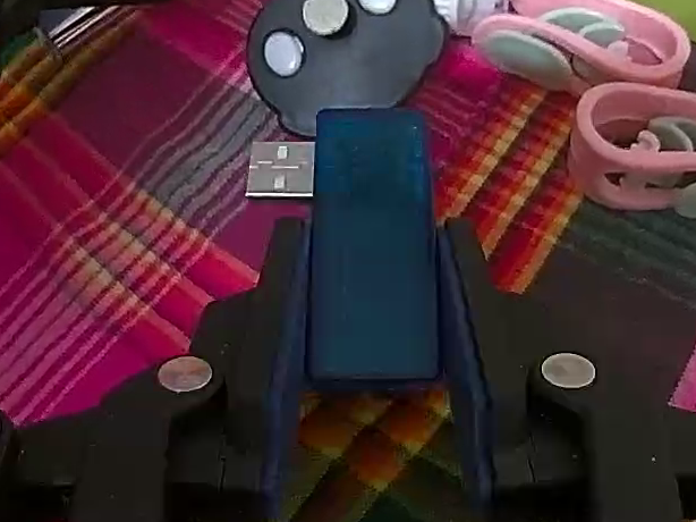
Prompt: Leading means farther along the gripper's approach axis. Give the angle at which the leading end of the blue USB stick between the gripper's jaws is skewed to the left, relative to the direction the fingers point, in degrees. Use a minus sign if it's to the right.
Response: -2

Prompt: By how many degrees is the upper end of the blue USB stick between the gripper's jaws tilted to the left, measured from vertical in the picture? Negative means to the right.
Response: -1

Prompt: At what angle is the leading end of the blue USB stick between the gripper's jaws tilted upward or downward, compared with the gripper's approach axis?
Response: 36 deg up.

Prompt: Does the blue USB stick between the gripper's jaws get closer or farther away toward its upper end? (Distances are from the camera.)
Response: Farther away.

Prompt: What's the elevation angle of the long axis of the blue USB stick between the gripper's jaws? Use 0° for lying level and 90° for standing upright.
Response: 2 deg.

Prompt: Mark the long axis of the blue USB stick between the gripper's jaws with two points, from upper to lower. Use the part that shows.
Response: (377, 106) and (370, 393)

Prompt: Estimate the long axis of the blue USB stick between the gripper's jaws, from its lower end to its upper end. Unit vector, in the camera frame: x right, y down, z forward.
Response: x=0.04, y=-0.92, z=0.38

